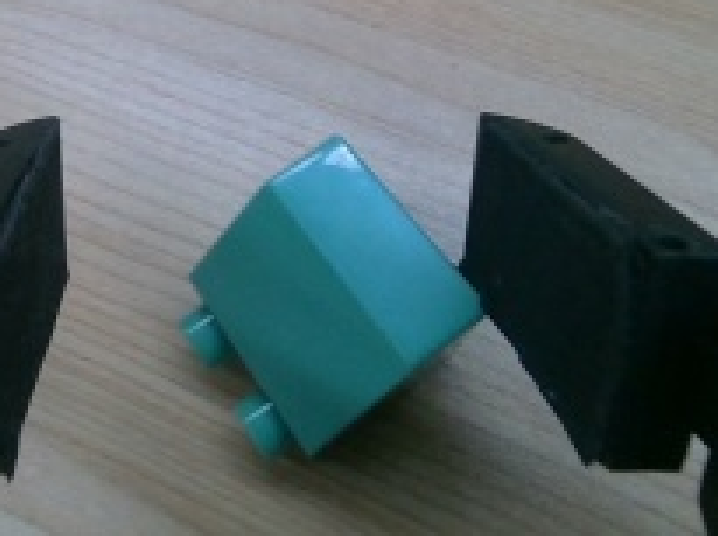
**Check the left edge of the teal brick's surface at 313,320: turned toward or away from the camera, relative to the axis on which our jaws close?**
away

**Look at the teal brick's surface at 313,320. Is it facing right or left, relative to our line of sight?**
left

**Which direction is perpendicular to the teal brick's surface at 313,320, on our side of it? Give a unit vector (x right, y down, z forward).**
[-0.49, 0.22, -0.84]

